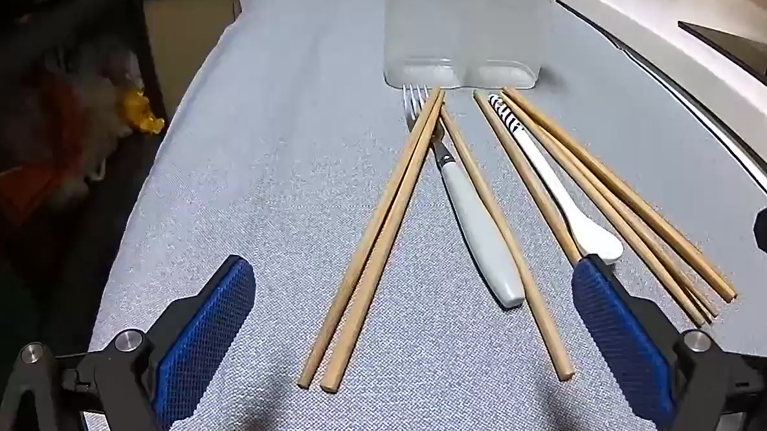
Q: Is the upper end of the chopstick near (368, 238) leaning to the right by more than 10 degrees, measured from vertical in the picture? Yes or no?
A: yes
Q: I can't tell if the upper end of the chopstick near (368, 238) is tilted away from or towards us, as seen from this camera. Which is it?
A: away
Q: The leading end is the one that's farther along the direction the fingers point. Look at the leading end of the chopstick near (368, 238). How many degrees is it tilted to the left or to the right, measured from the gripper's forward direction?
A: 16 degrees right
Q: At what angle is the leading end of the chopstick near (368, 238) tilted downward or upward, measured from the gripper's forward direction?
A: 21 degrees up
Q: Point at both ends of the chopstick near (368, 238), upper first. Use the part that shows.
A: (437, 88) and (301, 387)
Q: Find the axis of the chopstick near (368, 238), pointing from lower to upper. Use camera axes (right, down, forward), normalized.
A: (0.31, -0.70, 0.64)
